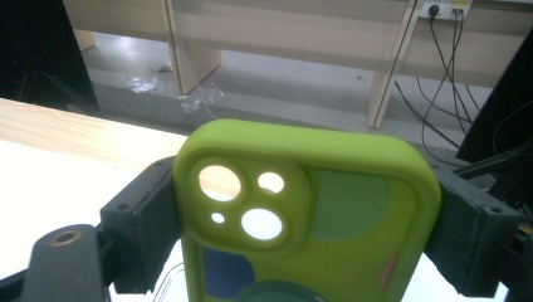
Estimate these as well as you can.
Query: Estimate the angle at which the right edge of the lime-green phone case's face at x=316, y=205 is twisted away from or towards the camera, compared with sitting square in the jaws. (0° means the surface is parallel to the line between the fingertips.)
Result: 7 degrees towards
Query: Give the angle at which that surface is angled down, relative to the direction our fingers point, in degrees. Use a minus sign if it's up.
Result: 3
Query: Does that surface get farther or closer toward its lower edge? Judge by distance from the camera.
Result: farther
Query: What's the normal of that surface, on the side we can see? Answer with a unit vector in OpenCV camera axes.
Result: (-0.12, 0.34, -0.93)
